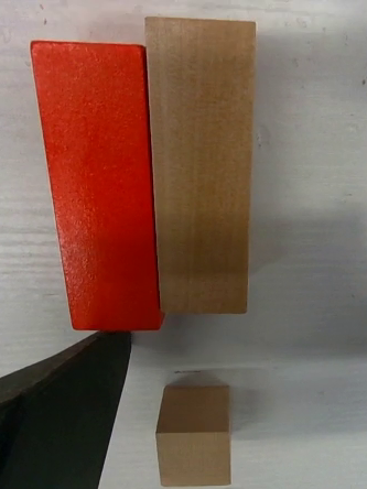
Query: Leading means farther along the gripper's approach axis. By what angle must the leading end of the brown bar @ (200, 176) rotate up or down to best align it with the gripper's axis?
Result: turn it down by 63°
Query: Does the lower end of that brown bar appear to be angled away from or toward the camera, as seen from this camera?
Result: away
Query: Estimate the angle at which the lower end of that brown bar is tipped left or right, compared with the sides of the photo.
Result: right by 2°
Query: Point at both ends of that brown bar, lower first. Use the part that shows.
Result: (205, 314) and (194, 18)
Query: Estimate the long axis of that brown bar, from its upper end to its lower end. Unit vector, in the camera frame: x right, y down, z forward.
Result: (0.05, 0.94, 0.33)
